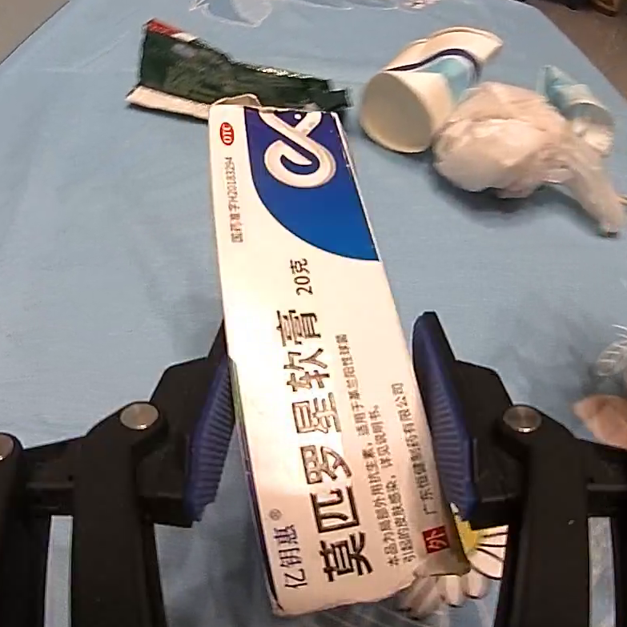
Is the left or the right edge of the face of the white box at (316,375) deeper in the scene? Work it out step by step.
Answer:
Normal (right, down, forward): x=0.17, y=-0.44, z=-0.88
Result: right
